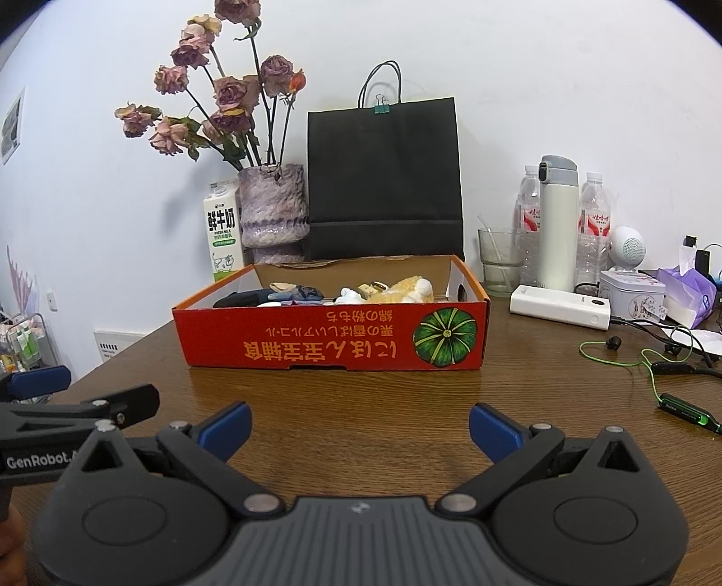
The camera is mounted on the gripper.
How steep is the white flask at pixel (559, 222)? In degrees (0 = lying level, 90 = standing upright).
88°
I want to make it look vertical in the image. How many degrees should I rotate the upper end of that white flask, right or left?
turn it left by 3°
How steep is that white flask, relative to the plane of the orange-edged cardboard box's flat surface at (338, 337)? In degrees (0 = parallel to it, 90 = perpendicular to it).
3°
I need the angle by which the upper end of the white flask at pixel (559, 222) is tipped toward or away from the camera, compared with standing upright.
0°
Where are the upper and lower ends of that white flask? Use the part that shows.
(560, 156) and (553, 289)
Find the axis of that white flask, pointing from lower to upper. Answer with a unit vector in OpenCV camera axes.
(-0.04, -0.95, -0.30)
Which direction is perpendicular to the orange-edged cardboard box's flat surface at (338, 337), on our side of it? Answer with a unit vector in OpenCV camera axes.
(-0.11, 0.34, -0.93)
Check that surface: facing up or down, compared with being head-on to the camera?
down
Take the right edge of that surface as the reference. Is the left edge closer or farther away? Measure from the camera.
farther away
